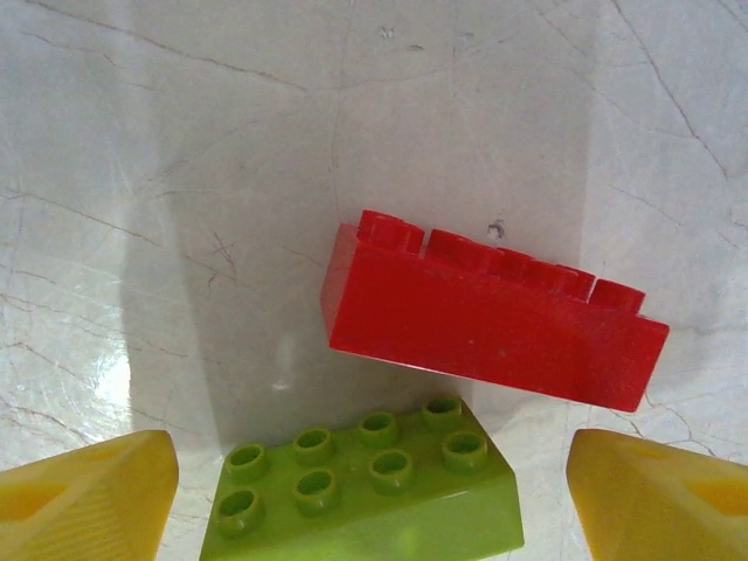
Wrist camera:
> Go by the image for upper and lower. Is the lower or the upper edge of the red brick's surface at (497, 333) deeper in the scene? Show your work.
Normal (right, down, forward): (0.16, 0.23, -0.96)
Result: The lower edge.
